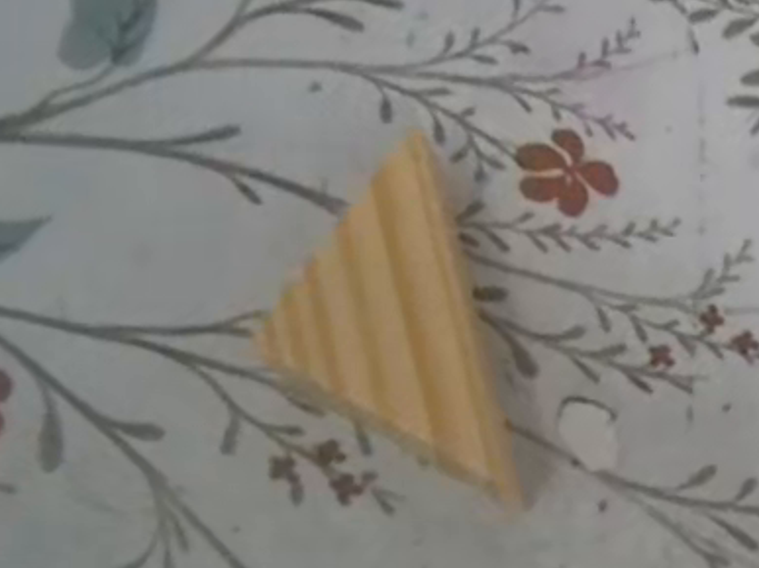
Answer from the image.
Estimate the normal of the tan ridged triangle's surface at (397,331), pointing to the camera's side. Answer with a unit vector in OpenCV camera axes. [-0.25, -0.44, -0.86]
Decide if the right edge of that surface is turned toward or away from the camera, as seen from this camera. Toward.
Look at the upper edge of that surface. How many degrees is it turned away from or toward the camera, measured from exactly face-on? 26 degrees away.
